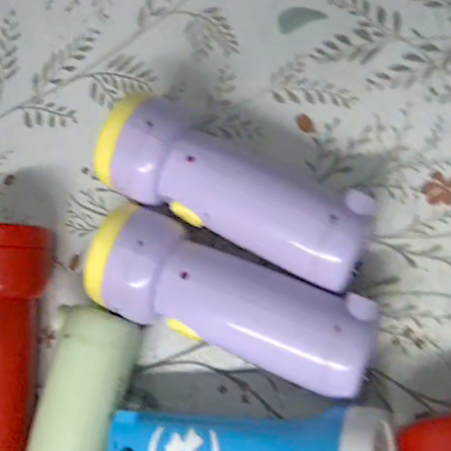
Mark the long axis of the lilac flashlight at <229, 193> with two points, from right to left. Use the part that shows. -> <359, 262> and <103, 126>
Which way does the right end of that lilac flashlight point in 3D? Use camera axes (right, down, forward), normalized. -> x=0.85, y=0.44, z=-0.28
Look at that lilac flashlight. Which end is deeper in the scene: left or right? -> Left
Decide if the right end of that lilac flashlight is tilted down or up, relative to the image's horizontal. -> Down
